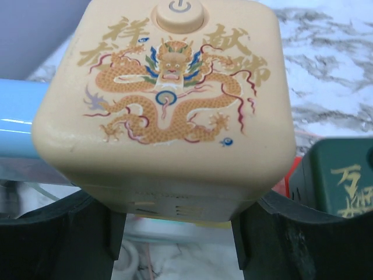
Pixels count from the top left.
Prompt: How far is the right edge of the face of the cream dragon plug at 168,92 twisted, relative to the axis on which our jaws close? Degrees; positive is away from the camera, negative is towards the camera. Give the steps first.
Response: Normal (right, down, forward): x=-0.01, y=-0.41, z=-0.91
Line between the fingertips: x=1.00, y=-0.01, z=-0.01
Result: 0

